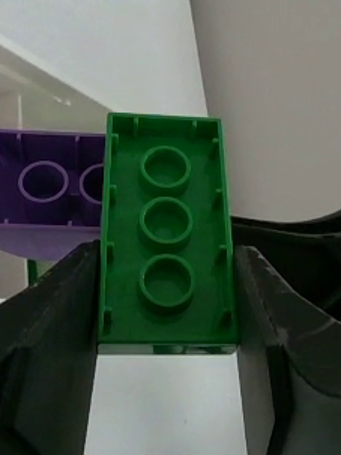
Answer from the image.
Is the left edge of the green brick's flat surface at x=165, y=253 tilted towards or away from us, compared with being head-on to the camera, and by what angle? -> 7 degrees towards
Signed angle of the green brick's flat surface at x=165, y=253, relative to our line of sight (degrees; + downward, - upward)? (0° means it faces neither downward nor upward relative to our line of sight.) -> -28
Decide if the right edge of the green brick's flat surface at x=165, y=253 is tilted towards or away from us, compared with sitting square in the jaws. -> Away
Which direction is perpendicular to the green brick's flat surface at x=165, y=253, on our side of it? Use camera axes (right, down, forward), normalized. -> [0.11, -0.50, -0.86]
